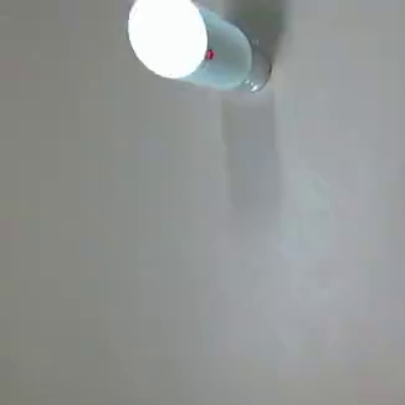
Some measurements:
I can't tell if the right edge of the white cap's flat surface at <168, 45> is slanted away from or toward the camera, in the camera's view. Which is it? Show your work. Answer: Normal (right, down, forward): x=-0.41, y=0.15, z=-0.90
Result: Toward
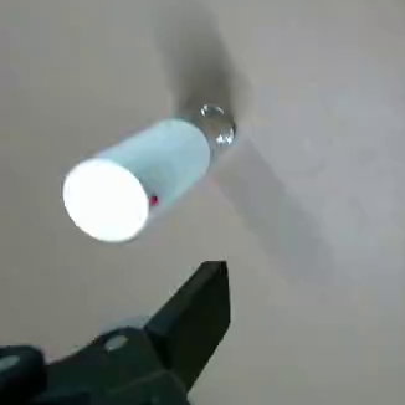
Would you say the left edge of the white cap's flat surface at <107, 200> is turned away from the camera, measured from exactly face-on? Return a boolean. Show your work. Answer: Normal (right, down, forward): x=-0.35, y=0.36, z=-0.86
Result: True
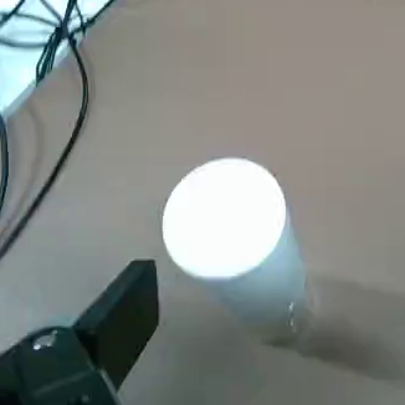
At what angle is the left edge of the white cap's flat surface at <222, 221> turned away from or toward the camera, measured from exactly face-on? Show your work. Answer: Normal (right, down, forward): x=-0.27, y=-0.39, z=-0.88
Result: Away by 14 degrees
